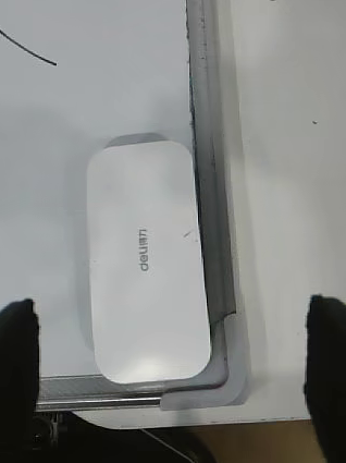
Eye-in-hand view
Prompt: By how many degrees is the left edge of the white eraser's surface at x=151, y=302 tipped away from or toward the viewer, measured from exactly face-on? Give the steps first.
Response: Normal (right, down, forward): x=-0.09, y=-0.21, z=-0.97
Result: Away from the viewer by 7°

